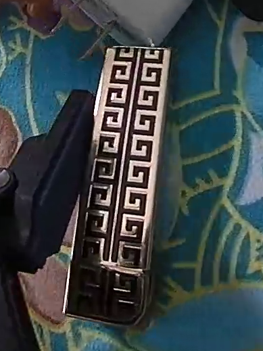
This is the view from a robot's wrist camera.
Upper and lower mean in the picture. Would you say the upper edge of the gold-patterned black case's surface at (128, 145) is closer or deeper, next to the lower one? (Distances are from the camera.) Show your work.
Normal (right, down, forward): (-0.19, -0.23, -0.95)
Result: deeper

